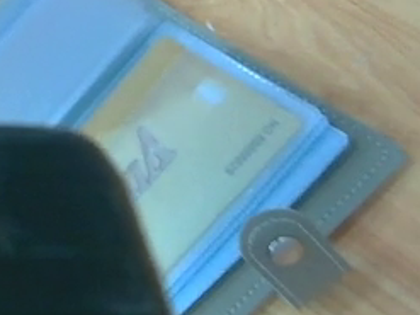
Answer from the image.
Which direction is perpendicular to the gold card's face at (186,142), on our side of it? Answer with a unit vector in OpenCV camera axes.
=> (-0.19, -0.17, -0.97)
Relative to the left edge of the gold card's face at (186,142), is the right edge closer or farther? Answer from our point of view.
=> closer
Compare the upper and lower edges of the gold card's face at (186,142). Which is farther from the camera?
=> upper
